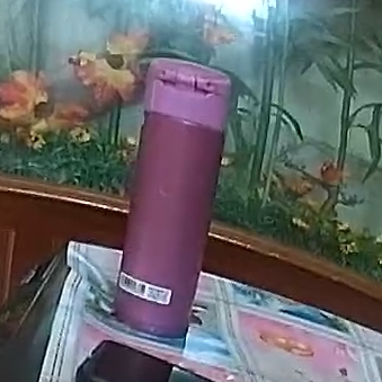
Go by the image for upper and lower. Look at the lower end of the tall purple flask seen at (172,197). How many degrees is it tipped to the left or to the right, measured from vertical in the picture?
to the left by 9°
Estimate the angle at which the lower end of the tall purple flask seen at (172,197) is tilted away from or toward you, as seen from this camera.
away from me by 4°
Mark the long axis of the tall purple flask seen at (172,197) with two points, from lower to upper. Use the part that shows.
(147,333) and (189,61)
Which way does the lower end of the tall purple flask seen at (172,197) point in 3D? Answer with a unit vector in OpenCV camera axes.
[-0.22, 0.97, 0.06]
